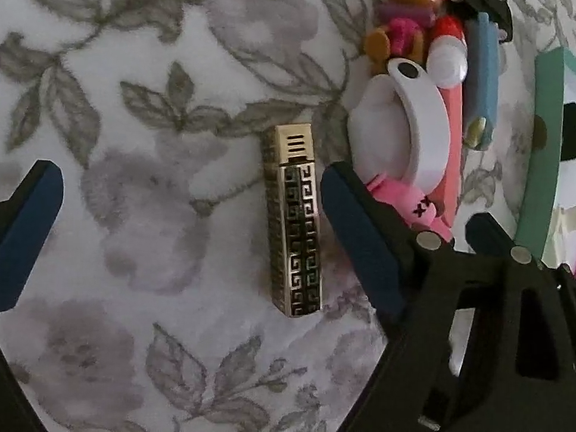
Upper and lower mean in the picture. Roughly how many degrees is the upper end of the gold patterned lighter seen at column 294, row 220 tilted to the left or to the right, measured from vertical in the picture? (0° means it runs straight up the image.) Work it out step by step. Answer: Ends: upper column 284, row 123; lower column 298, row 317
Result: 4° left
